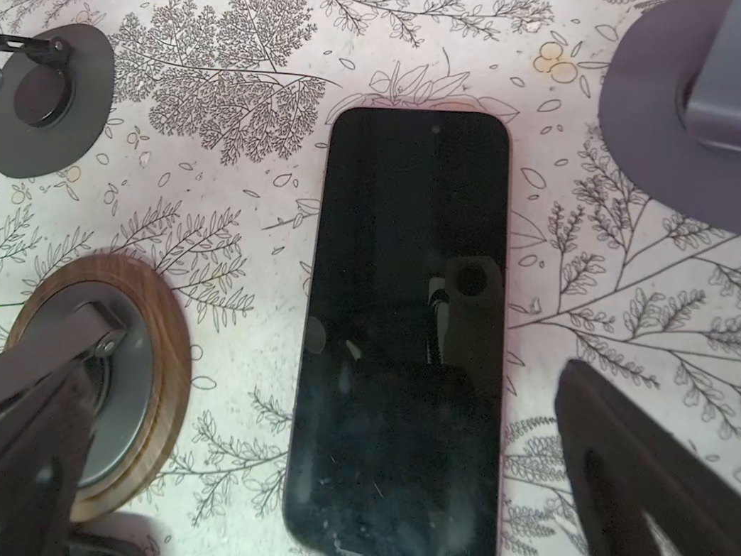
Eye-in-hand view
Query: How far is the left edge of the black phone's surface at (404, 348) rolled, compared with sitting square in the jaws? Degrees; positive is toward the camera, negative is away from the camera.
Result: -19
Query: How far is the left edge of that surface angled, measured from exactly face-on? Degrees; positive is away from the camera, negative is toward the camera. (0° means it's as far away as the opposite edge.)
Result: 9
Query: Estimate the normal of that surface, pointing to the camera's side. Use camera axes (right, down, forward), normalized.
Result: (-0.22, 0.01, -0.98)
